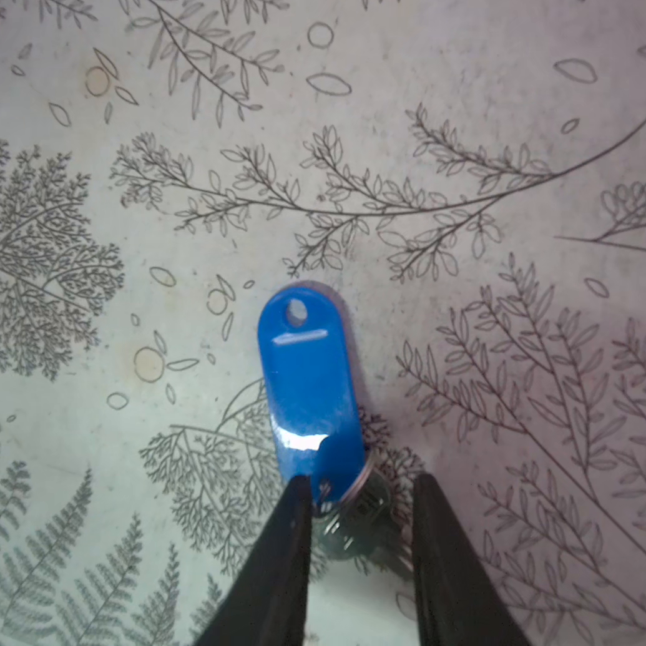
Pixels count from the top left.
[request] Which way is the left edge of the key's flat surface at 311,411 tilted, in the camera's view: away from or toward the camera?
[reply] away from the camera
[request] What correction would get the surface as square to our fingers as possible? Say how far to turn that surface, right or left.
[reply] turn it right by 12°
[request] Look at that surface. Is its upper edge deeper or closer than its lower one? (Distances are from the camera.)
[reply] closer
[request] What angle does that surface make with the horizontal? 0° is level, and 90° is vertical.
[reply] 1°
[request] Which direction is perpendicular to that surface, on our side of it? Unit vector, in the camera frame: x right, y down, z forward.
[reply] [-0.26, 0.15, -0.95]
